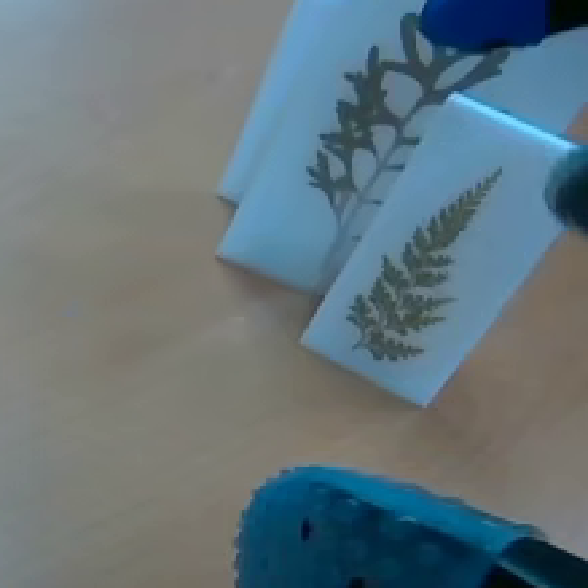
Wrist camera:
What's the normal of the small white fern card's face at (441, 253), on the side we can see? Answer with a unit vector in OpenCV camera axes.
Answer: x=-0.29, y=0.38, z=-0.88
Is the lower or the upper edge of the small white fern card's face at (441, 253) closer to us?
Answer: upper
